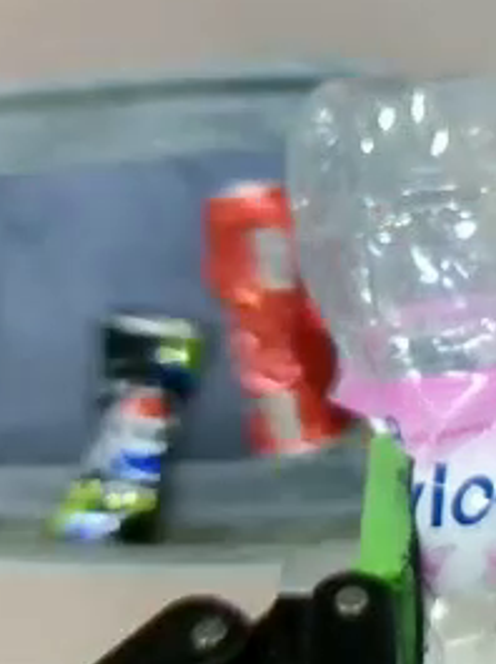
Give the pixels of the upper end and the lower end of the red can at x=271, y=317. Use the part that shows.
x=235, y=184 and x=309, y=451
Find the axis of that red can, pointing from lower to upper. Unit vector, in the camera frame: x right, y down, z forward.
(-0.27, -0.96, 0.00)
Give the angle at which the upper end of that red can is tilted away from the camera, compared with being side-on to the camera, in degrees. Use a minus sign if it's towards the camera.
1
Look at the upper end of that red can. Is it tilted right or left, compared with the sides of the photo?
Left
